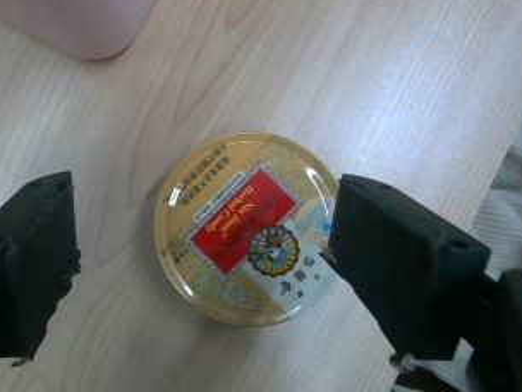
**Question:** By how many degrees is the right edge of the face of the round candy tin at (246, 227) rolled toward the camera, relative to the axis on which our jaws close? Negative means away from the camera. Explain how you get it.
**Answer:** Normal (right, down, forward): x=0.16, y=-0.07, z=-0.98
Line between the fingertips: x=0.97, y=0.00, z=0.24
Result: 4

